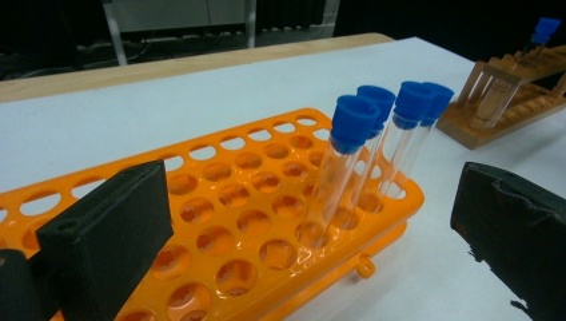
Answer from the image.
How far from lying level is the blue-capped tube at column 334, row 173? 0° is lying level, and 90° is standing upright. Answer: 88 degrees
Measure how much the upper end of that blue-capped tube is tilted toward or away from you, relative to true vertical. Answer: 1 degree away
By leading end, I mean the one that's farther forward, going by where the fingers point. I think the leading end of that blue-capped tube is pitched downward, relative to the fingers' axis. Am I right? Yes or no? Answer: yes
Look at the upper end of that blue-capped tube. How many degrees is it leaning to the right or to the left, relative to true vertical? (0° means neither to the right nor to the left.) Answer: 2 degrees right
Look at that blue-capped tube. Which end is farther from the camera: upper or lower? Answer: lower
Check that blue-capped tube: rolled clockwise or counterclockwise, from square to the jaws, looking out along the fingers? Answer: CW
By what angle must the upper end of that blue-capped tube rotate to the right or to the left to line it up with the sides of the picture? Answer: turn it 20 degrees left
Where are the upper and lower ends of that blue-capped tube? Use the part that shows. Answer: column 361, row 97 and column 307, row 247
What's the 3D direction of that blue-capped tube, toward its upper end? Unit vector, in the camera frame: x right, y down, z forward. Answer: x=0.15, y=-0.75, z=-0.64
